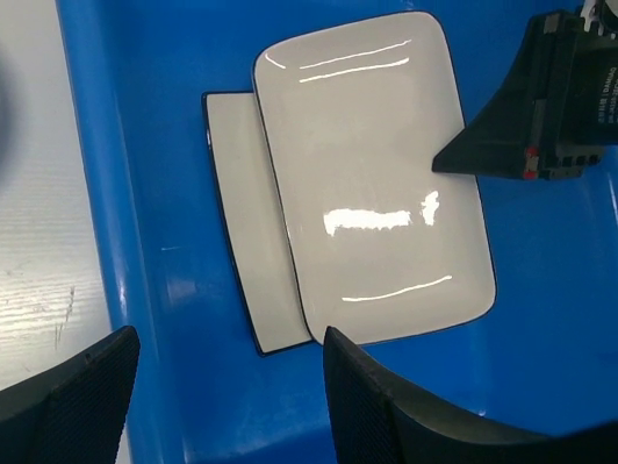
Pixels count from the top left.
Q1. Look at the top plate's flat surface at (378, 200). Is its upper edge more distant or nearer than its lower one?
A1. more distant

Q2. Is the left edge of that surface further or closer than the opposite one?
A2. closer

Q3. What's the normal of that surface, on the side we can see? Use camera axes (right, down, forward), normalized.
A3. (0.19, -0.11, -0.98)

